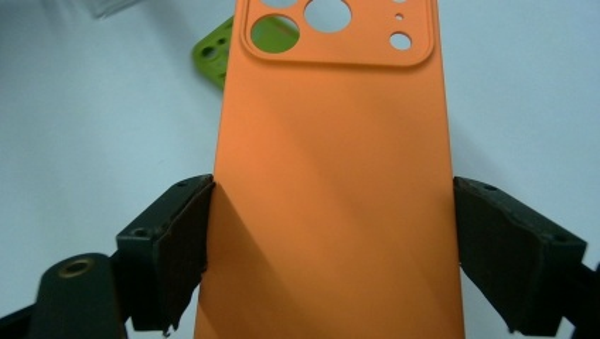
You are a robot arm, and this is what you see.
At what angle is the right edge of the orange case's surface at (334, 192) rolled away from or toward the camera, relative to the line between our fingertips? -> 2 degrees toward
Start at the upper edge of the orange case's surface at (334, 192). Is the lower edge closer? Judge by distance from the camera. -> yes
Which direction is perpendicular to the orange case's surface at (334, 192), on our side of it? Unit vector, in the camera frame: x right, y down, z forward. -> (-0.02, -0.23, -0.97)
